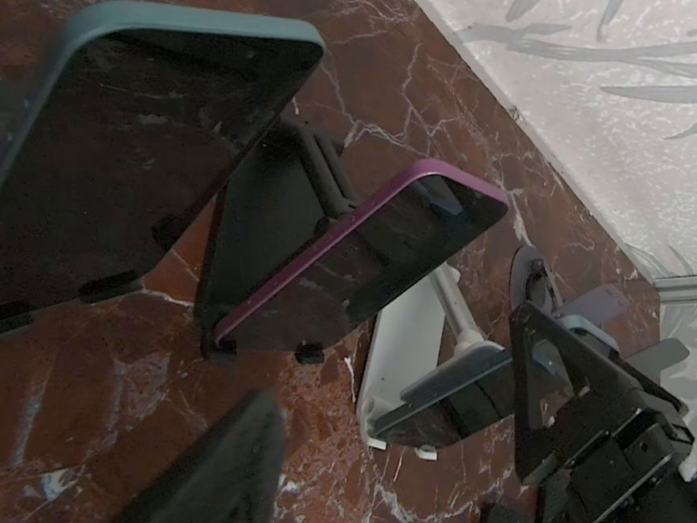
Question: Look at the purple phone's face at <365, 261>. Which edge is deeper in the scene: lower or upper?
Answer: Lower.

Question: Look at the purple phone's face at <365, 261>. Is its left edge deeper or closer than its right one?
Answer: Closer.

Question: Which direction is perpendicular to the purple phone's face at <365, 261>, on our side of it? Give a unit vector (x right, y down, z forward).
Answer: (0.20, 0.86, -0.47)

